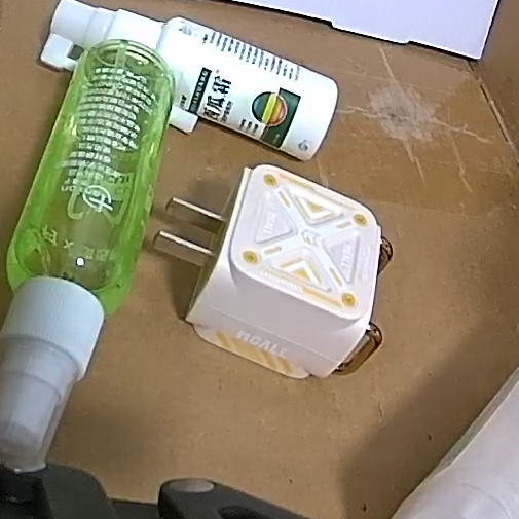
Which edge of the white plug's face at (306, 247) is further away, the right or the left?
the right edge

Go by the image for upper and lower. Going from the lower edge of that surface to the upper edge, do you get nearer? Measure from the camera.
no

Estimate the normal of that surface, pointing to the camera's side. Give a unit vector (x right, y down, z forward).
x=0.35, y=-0.56, z=-0.75

